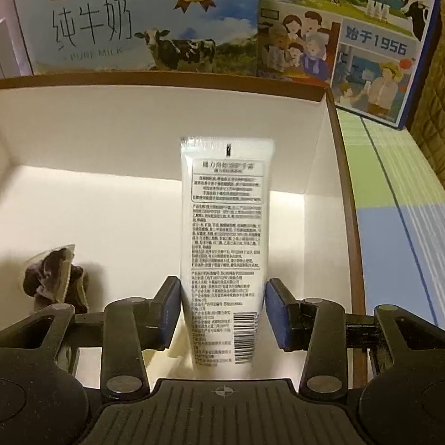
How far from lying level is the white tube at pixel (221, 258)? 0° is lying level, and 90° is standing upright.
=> 34°
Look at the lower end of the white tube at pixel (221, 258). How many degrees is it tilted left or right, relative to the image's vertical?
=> 0°
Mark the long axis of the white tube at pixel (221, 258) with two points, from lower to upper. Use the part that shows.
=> (222, 379) and (221, 137)
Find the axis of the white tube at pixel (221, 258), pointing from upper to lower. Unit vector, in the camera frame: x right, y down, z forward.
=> (0.00, 1.00, -0.09)
